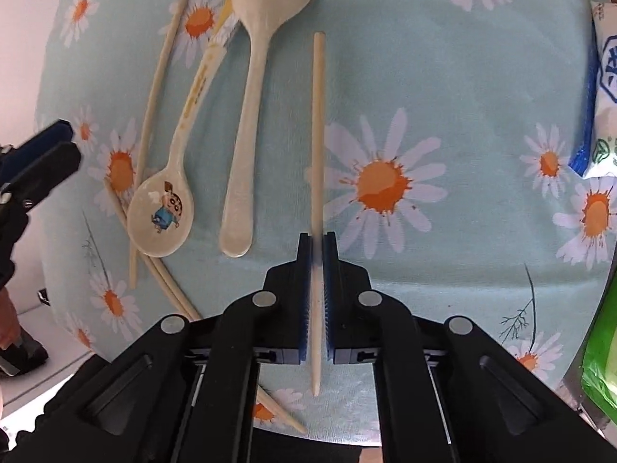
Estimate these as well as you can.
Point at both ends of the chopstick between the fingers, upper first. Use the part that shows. x=318, y=32 and x=315, y=396
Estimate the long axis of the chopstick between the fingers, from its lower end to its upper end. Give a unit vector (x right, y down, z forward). x=0.00, y=-0.96, z=-0.27
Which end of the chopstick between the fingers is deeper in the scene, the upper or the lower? lower
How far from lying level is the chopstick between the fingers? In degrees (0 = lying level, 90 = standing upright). 0 deg
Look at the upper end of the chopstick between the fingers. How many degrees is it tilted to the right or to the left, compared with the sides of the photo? 0 deg
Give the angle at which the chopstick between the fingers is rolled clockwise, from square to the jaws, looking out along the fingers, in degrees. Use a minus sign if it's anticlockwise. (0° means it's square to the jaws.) 0
